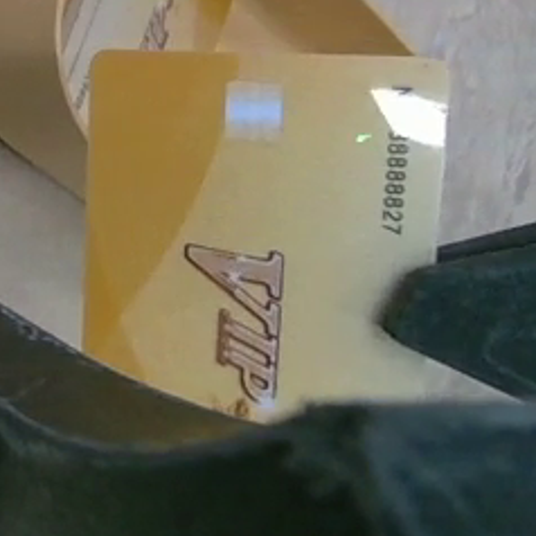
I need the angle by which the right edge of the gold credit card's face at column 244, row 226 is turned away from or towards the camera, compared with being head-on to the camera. 3 degrees away
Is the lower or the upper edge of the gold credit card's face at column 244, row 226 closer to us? Upper
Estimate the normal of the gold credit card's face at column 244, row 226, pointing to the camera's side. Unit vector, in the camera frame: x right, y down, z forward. (0.06, 0.31, -0.95)
